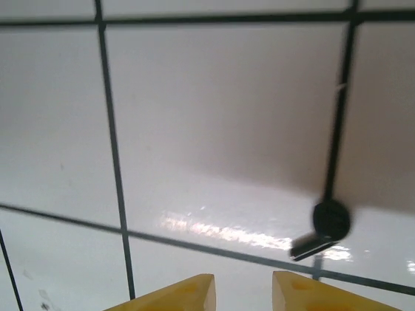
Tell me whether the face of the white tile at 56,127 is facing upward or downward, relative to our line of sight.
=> down
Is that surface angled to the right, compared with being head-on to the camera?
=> no
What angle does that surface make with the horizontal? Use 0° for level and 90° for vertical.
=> 0°
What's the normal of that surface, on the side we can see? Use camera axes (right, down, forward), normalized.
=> (-0.39, 0.25, -0.89)
